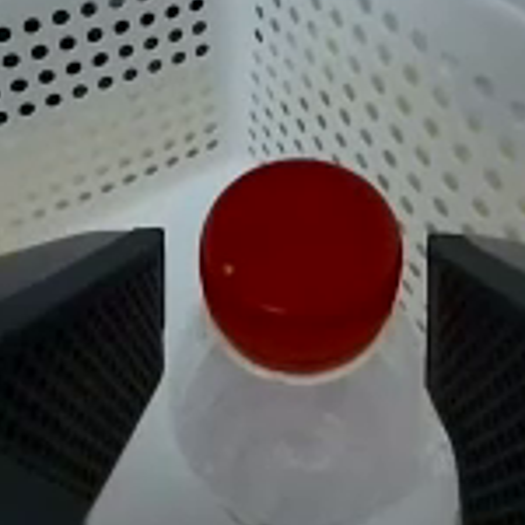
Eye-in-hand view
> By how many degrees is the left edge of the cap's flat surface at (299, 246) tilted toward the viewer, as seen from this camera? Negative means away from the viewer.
3
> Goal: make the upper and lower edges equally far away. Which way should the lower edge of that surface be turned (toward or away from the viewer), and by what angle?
Turn it away from the viewer by 23 degrees
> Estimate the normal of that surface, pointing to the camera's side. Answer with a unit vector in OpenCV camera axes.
x=0.00, y=-0.37, z=-0.93
